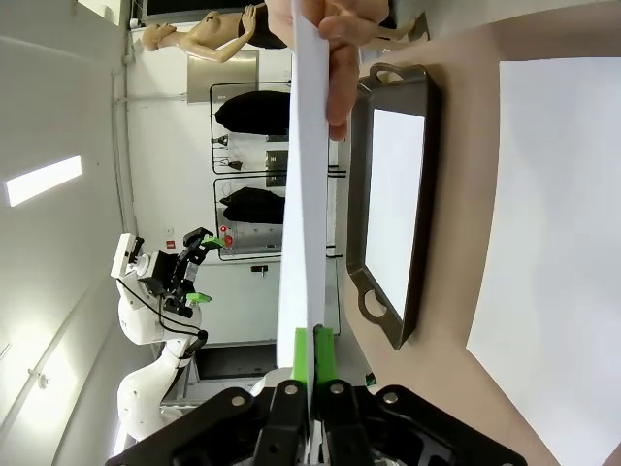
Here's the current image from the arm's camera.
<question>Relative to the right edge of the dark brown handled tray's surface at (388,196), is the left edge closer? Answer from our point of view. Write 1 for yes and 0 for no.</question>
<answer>0</answer>
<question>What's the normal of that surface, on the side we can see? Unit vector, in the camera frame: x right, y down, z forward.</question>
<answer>x=-0.98, y=0.06, z=-0.19</answer>
